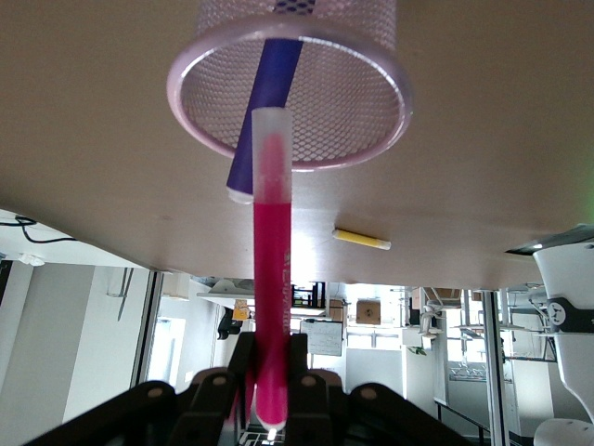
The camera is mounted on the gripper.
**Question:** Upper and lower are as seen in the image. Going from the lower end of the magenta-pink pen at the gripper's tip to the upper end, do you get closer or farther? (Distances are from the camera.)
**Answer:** closer

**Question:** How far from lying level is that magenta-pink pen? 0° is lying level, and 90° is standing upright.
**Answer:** 64°

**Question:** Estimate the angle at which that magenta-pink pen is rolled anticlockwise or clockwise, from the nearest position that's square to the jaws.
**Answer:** clockwise by 2°

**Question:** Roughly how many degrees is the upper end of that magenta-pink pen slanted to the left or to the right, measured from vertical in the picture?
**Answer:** 0°

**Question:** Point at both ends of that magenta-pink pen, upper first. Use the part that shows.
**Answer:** (x=273, y=108) and (x=271, y=430)

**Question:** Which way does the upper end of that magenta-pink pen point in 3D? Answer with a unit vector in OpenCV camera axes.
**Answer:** [0.02, -0.99, -0.16]

